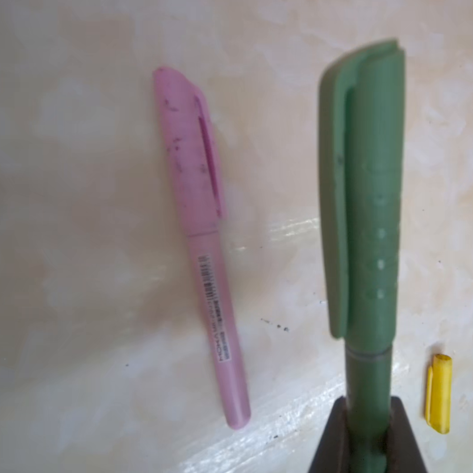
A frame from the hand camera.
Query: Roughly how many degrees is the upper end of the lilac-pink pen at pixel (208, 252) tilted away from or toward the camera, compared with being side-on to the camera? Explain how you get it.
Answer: Ends: upper (179, 68); lower (237, 429)
Axis, lower to upper (right, down, forward): (-0.14, -0.99, -0.06)
Result: 7° toward the camera
